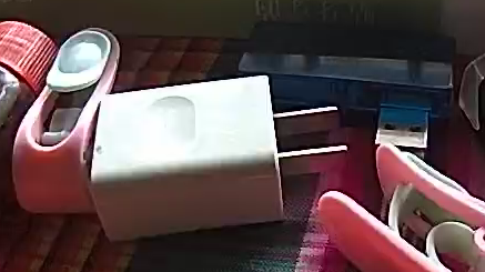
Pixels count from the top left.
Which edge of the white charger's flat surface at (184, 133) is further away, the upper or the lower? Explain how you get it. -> Normal (right, down, forward): x=-0.09, y=-0.71, z=-0.70
Result: upper
